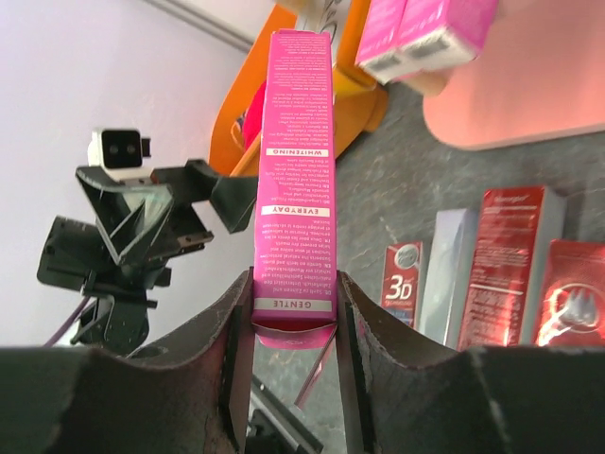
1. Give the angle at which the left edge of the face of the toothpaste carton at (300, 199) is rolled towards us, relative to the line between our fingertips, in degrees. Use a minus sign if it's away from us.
7
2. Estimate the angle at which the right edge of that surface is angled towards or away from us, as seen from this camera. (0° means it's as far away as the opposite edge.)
7° away
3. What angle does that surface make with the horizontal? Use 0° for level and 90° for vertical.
64°
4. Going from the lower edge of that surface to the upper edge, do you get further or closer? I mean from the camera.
Further
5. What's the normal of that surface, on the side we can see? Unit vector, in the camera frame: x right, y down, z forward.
x=0.12, y=-0.41, z=-0.90
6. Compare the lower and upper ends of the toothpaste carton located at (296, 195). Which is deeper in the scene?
Upper
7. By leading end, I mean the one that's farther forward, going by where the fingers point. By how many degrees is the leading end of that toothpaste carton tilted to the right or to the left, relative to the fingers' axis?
1° right
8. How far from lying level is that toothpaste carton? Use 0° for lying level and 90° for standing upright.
4°
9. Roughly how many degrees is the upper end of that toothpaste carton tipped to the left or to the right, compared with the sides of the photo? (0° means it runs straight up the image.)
1° right
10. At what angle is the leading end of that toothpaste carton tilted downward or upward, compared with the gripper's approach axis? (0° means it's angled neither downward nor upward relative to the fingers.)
16° up
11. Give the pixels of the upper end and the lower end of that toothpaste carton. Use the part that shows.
(299, 31) and (293, 348)
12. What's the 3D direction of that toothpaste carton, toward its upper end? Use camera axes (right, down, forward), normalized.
x=0.01, y=-0.91, z=0.42
